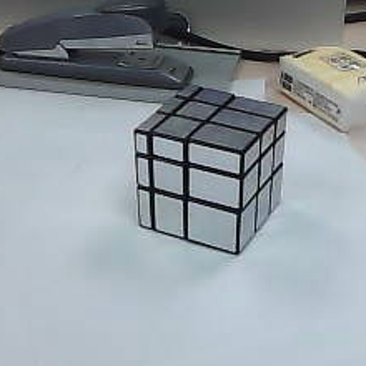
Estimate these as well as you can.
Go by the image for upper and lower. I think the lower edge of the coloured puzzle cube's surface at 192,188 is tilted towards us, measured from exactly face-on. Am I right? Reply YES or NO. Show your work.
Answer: Normal (right, down, forward): (-0.46, 0.48, -0.75)
Result: NO
